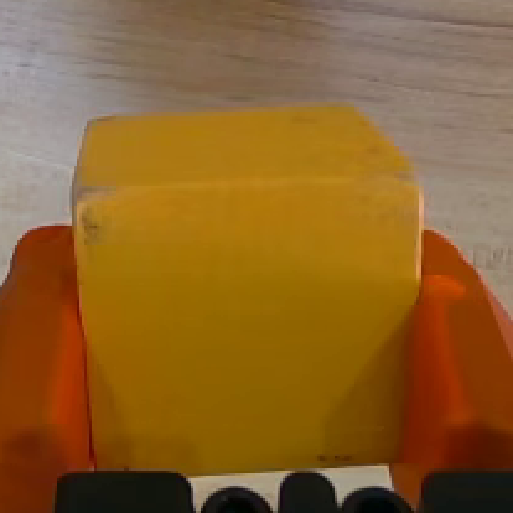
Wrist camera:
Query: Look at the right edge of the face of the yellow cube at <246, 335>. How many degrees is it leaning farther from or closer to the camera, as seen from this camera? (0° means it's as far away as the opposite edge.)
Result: Farther by 8°.
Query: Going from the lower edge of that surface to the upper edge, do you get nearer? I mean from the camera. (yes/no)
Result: Yes.
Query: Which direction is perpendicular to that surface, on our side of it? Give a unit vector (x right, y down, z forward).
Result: x=0.12, y=0.42, z=-0.90
